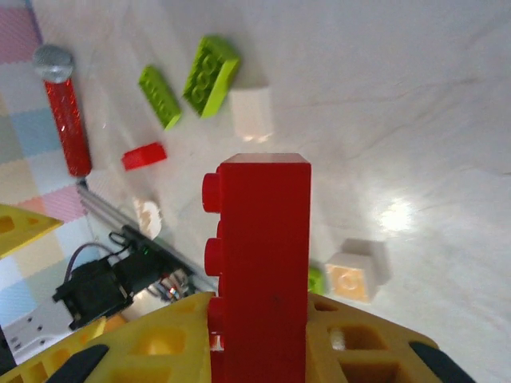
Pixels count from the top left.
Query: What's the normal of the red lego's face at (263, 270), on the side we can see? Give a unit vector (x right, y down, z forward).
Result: x=-0.03, y=0.14, z=-0.99
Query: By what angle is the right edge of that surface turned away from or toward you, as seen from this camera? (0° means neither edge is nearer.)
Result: toward by 1 degree
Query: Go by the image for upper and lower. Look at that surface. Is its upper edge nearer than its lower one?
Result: yes
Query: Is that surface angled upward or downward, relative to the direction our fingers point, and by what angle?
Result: up by 18 degrees
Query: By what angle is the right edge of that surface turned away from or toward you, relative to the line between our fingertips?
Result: toward by 2 degrees
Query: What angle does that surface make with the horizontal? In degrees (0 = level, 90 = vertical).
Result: 43 degrees
